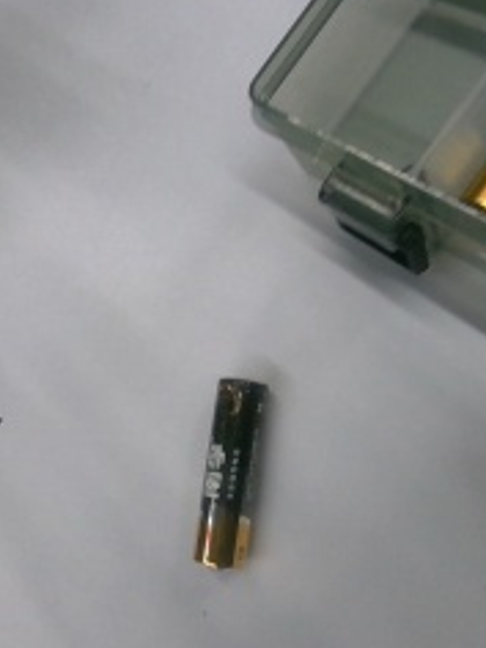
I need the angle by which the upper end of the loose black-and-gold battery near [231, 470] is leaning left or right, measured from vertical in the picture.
right by 6°
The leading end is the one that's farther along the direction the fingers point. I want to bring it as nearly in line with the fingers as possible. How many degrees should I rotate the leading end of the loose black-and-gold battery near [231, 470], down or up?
turn it down by 63°
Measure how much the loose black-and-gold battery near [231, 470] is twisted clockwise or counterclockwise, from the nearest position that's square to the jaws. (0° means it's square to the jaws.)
clockwise by 7°
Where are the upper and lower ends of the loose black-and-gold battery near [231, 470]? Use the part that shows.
[241, 379] and [220, 568]
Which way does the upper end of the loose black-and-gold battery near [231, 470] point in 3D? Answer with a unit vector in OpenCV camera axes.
x=0.11, y=-0.98, z=0.15
